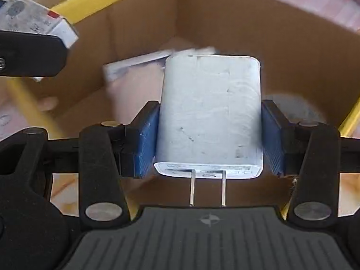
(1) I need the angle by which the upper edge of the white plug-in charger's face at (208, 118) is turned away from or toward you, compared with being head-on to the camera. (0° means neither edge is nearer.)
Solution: away by 22 degrees
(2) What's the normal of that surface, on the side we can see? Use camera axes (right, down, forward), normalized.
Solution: x=-0.04, y=-0.33, z=-0.94
